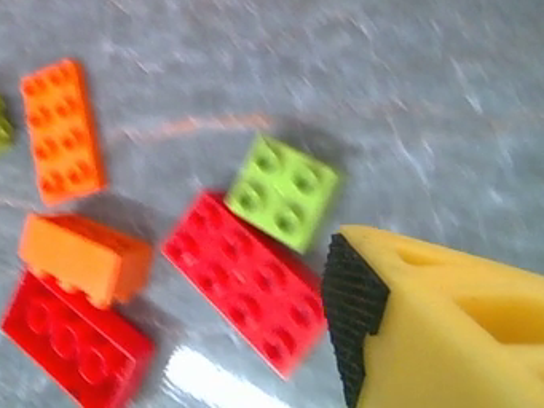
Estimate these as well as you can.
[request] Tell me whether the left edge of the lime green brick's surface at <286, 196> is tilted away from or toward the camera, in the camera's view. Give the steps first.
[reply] Normal (right, down, forward): x=-0.31, y=0.00, z=-0.95
Result: Away.
